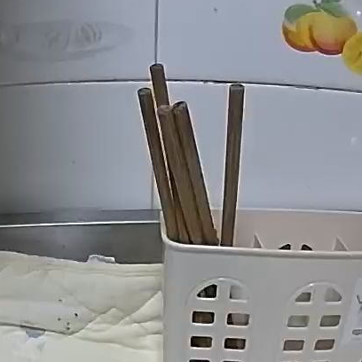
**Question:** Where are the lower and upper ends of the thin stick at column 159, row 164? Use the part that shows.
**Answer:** column 175, row 241 and column 142, row 87

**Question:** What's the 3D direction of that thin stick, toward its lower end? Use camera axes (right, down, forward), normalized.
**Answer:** x=0.14, y=0.78, z=0.61

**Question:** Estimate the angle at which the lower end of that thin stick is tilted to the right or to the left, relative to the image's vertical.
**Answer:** 12° right

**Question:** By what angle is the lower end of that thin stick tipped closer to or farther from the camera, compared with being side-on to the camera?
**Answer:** 36° farther

